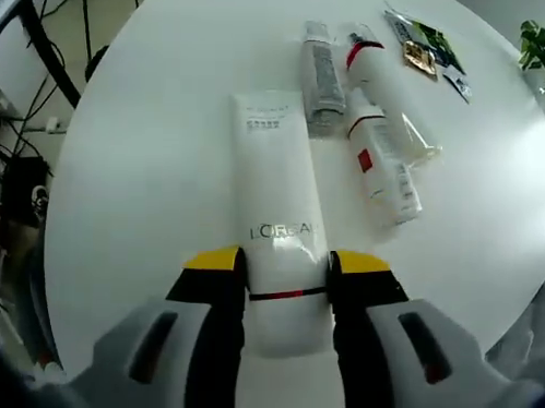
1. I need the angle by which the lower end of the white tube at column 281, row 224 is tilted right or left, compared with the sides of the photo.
7 degrees right
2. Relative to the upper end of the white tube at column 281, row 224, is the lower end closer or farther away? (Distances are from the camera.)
closer
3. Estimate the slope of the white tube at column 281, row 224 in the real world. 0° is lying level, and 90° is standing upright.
6 degrees
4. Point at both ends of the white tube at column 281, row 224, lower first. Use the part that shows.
column 298, row 354 and column 268, row 91
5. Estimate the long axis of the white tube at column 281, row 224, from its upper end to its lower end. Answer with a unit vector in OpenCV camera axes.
x=0.09, y=0.94, z=-0.33
